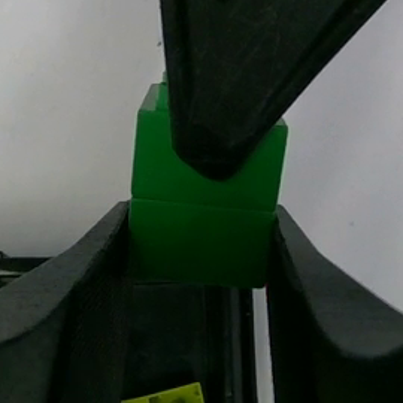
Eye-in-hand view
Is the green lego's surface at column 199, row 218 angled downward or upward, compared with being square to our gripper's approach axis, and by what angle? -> 37 degrees up
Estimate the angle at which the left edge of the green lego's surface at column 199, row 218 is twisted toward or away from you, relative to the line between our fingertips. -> 1 degree away
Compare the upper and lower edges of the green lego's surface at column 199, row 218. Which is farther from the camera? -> lower
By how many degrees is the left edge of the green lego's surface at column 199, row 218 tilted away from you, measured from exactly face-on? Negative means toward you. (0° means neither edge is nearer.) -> 4
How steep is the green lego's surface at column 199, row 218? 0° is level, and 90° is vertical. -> 31 degrees
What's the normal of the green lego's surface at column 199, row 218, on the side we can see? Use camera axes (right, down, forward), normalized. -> (-0.06, 0.32, -0.95)
